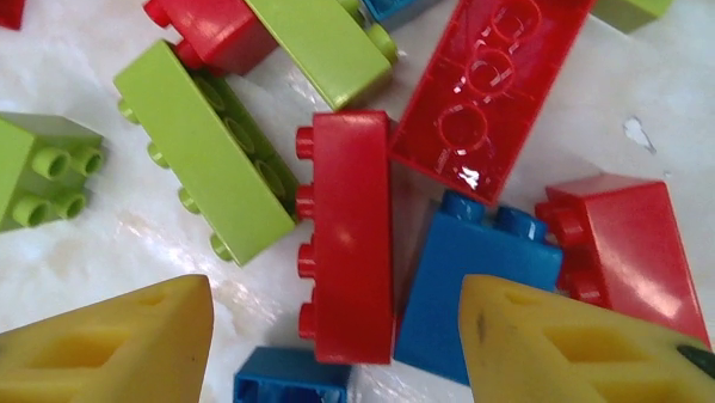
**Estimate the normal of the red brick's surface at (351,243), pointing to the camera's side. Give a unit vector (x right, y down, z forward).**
x=-0.10, y=0.13, z=-0.99

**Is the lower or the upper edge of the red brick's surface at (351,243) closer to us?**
upper

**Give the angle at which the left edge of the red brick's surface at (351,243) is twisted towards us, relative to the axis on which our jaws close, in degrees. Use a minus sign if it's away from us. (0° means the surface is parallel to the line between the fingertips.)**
-9

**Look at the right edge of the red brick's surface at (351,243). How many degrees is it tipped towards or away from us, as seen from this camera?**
7 degrees towards

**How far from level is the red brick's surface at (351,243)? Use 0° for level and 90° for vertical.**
1 degree

